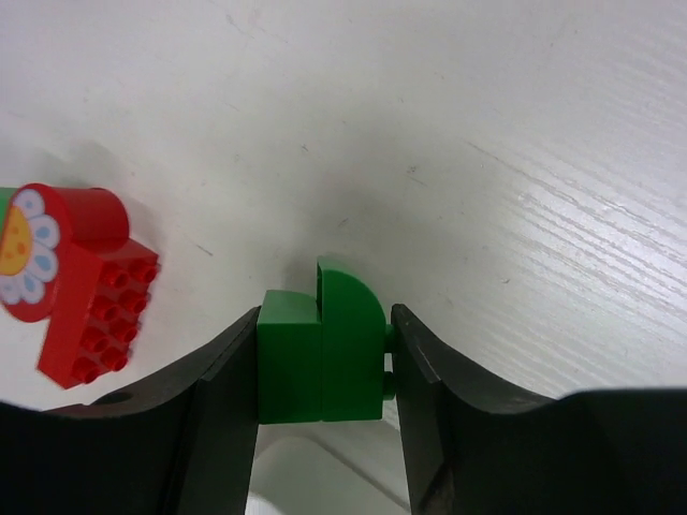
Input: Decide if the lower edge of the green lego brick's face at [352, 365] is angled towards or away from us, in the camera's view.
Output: Away from us.
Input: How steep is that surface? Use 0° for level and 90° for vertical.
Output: 26°.
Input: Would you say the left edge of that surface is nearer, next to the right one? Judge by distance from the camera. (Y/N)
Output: Y
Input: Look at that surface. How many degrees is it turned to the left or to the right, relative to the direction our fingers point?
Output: 12° to the right.
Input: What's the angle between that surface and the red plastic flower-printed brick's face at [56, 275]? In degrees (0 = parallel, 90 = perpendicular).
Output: 23°.
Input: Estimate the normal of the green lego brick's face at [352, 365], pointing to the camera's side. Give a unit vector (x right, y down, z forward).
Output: x=0.14, y=0.10, z=-0.98
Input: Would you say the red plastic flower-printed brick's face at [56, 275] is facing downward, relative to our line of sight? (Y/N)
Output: Y
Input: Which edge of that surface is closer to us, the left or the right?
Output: The right edge.
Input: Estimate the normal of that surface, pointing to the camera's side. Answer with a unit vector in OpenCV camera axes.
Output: x=-0.26, y=0.10, z=-0.96
